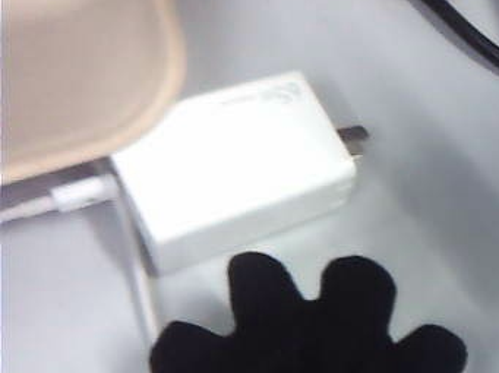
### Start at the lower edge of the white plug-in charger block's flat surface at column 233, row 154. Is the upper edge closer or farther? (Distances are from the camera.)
farther

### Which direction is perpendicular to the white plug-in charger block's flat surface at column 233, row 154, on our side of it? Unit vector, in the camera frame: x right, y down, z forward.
[0.09, -0.44, -0.89]

